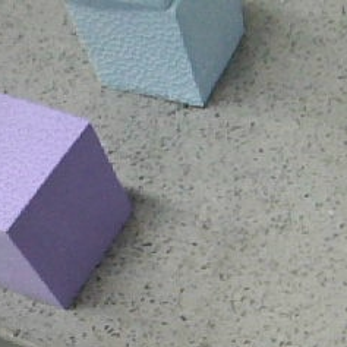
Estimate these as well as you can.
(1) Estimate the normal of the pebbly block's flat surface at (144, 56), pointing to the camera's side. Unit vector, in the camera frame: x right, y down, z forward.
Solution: [-0.43, 0.74, -0.52]
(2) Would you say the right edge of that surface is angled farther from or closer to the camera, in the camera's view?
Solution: Closer
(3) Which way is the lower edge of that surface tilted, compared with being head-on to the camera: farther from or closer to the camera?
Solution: Farther
